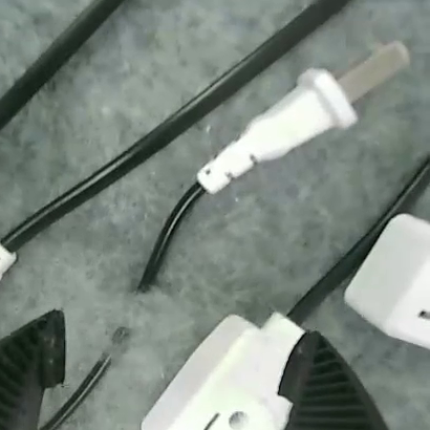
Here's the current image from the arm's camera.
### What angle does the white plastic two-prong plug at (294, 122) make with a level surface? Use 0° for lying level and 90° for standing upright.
3 degrees

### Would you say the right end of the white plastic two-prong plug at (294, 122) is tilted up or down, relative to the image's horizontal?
up

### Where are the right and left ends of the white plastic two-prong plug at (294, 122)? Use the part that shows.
(407, 50) and (199, 182)

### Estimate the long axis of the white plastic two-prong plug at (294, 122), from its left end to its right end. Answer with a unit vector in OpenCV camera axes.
x=0.85, y=-0.53, z=0.04

